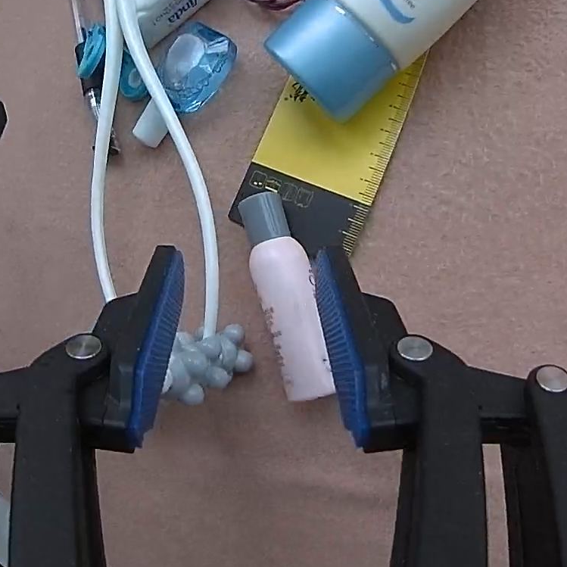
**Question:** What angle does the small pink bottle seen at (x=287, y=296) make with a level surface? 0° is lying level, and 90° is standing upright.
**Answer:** 6 degrees

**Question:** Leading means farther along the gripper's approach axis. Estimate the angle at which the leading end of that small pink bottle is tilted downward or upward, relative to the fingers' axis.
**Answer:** 44 degrees up

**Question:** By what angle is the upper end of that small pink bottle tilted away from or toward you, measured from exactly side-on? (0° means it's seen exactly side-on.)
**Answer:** 11 degrees away

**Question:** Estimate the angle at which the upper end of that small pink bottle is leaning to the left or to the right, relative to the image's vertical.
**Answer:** 15 degrees left

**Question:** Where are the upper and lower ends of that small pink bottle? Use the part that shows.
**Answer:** (x=258, y=193) and (x=315, y=399)

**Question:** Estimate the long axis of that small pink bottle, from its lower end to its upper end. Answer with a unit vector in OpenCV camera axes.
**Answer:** [-0.26, -0.94, 0.21]

